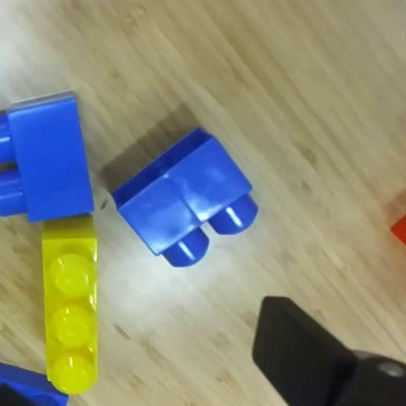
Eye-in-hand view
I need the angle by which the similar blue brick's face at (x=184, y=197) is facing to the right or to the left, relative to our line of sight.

To the right by 10°.

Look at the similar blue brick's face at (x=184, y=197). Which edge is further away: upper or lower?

The lower edge.

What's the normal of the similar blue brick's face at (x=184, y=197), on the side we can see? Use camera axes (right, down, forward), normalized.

x=0.20, y=0.21, z=-0.96

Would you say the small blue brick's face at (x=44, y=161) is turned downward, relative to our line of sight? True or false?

True.

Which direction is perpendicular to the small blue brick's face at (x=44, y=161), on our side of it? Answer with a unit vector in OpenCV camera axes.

x=0.25, y=0.29, z=-0.92

